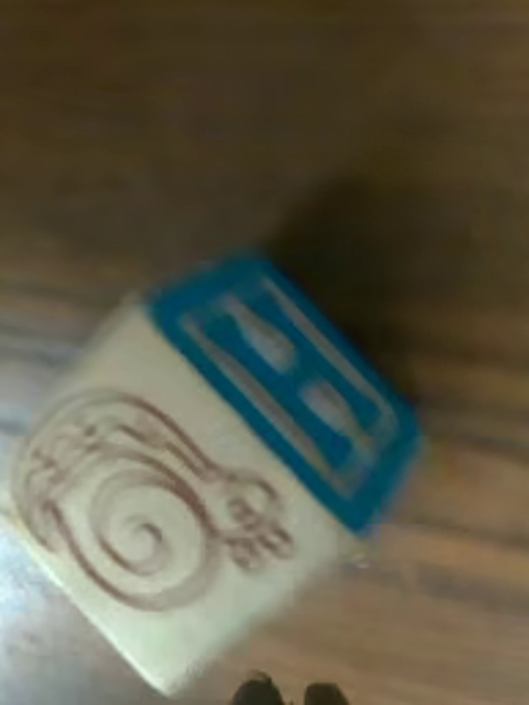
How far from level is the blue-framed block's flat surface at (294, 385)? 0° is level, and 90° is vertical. 90 deg.
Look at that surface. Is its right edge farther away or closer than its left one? Farther away.
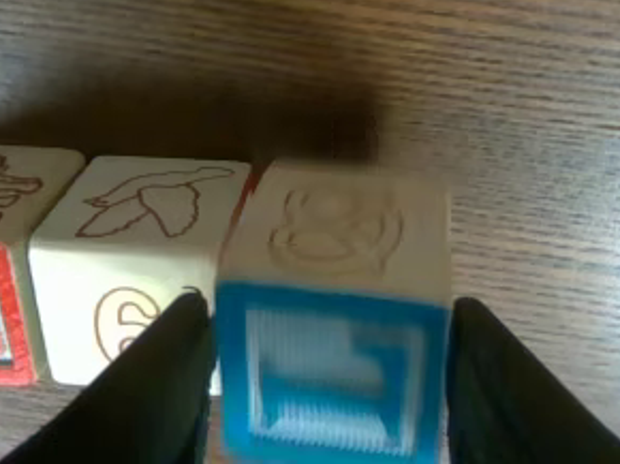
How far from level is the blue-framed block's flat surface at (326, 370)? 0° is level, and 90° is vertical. 11 deg.
